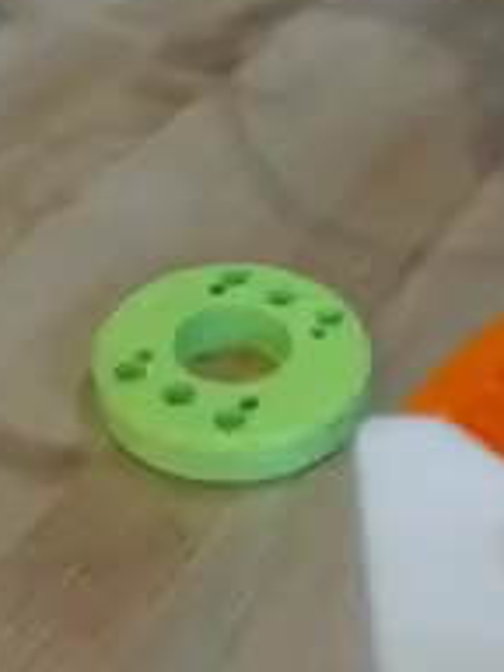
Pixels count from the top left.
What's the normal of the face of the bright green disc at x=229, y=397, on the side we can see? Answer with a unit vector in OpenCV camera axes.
[0.00, -0.75, -0.67]

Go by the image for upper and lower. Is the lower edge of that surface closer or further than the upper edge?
Closer

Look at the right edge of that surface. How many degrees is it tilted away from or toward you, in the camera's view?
1 degree toward

